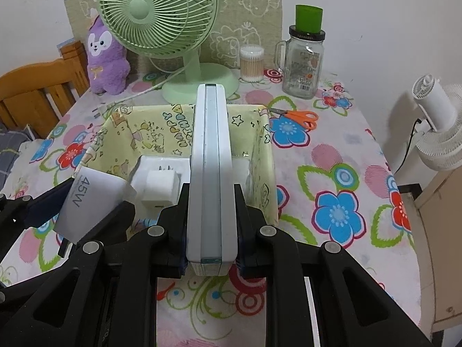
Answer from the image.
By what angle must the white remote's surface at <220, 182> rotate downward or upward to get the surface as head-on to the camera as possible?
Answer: turn it 33° down
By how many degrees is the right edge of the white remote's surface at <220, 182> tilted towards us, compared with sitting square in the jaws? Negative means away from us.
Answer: 1
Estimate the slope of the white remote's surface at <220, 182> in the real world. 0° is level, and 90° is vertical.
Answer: 5°
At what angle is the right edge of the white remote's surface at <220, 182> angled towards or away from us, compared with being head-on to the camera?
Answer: 1° away
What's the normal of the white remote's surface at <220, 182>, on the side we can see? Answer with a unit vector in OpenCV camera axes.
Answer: (0.06, -0.58, -0.82)
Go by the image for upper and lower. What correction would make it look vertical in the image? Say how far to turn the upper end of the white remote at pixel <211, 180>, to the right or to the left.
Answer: 0°
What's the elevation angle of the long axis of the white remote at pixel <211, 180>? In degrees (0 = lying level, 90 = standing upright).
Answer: 1°
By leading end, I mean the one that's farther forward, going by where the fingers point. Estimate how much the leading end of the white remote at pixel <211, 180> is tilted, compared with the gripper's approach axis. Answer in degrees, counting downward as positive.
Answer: -30
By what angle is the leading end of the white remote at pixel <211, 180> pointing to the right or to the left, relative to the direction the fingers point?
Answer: 0°
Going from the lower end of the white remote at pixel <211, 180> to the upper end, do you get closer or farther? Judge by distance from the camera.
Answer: farther
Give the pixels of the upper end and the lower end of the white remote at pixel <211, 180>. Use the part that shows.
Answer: <210, 84> and <212, 276>
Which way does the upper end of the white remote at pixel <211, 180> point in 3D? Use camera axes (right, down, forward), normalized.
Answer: (-0.07, -0.81, 0.58)
